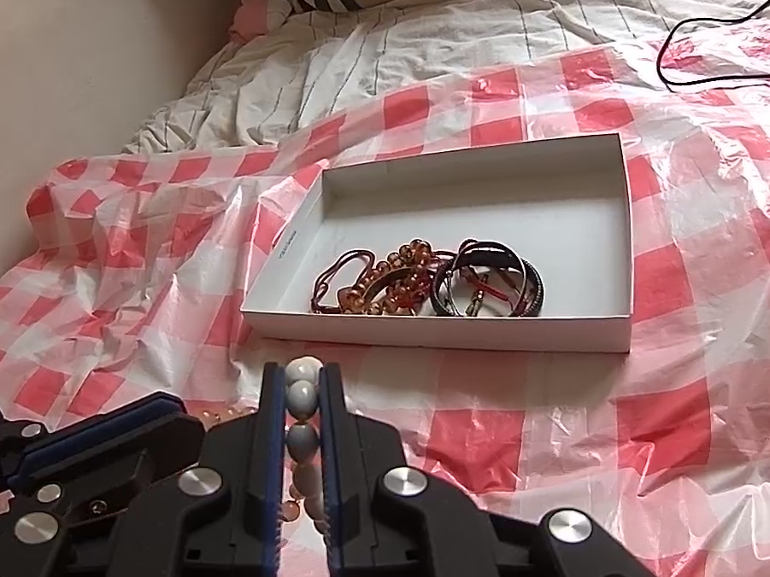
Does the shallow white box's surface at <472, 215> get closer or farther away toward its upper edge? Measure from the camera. Farther away
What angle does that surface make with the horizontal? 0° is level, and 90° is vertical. 1 degree
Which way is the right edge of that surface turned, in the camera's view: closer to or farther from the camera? Closer
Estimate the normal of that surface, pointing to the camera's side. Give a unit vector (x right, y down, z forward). x=-0.35, y=-0.65, z=-0.68
